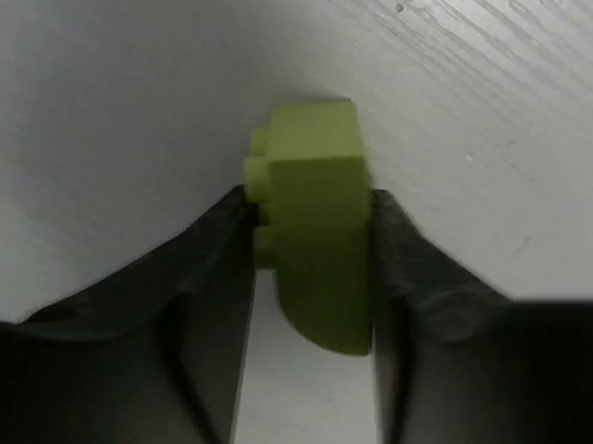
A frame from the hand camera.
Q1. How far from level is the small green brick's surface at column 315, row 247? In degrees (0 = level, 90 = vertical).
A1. 8 deg.

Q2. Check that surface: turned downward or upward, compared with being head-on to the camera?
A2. Downward.

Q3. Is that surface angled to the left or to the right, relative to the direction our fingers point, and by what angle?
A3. To the left by 1 deg.

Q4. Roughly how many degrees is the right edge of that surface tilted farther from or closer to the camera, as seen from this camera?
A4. Closer to the camera by 3 deg.

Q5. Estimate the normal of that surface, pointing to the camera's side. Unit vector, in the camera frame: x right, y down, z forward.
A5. (-0.08, 0.46, -0.88)

